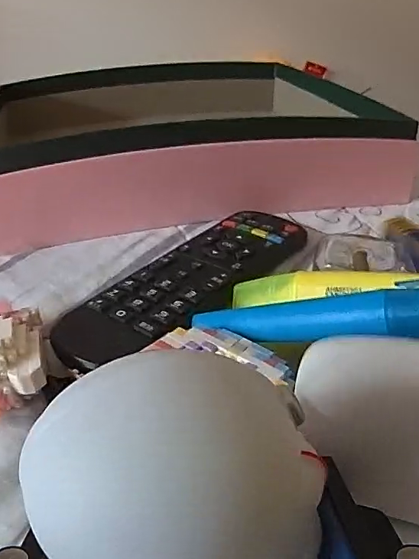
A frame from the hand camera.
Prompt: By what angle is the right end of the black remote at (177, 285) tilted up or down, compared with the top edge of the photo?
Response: Up by 31 deg.

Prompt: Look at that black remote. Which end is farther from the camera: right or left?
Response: The right end.

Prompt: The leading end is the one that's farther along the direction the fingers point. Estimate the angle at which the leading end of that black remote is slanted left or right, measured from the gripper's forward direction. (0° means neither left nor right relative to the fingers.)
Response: Right by 44 deg.

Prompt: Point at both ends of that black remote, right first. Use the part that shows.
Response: (298, 215) and (58, 359)

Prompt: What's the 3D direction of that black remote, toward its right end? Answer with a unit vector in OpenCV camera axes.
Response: (0.64, -0.40, 0.65)

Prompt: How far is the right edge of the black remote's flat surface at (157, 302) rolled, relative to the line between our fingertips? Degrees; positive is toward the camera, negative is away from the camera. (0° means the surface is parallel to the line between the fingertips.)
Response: -3

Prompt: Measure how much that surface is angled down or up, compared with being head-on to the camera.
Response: Up by 52 deg.

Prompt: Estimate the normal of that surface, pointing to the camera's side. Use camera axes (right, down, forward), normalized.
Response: (0.07, -0.82, -0.57)

